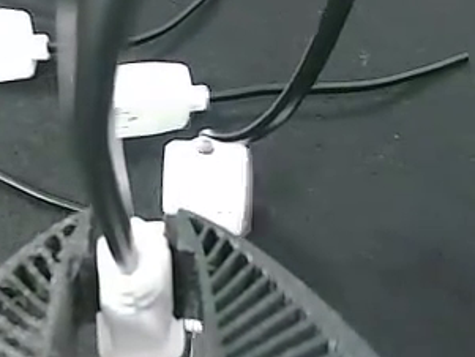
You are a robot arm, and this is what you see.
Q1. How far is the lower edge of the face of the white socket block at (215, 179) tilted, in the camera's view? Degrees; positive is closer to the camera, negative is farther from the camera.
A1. 7

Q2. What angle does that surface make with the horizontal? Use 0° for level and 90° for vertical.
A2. 22°

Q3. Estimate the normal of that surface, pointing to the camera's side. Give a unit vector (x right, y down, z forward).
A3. (0.02, -0.13, -0.99)

